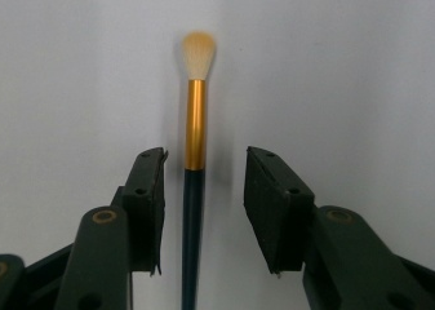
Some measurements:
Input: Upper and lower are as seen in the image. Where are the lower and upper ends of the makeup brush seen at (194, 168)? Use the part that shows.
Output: (188, 309) and (199, 32)
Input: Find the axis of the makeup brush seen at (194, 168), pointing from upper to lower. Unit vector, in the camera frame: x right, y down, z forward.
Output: (-0.05, 0.97, 0.22)
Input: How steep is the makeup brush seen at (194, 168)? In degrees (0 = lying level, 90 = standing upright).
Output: 2°
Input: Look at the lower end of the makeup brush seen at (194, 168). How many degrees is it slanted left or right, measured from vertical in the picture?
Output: 2° left
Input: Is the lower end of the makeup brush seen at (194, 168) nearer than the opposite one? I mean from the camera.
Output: no
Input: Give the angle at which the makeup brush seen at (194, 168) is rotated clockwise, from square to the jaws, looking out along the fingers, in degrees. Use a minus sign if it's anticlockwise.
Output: 1
